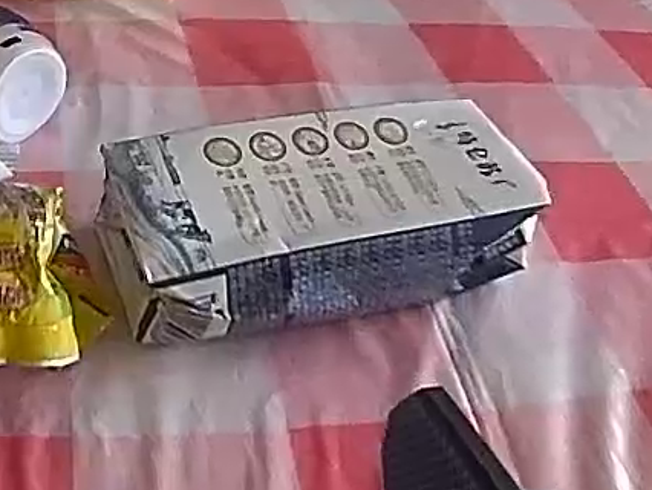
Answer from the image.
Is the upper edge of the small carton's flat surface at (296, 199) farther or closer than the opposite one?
farther
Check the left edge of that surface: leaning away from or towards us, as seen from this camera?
towards
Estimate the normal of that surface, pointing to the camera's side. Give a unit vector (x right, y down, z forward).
(0.22, -0.66, -0.72)
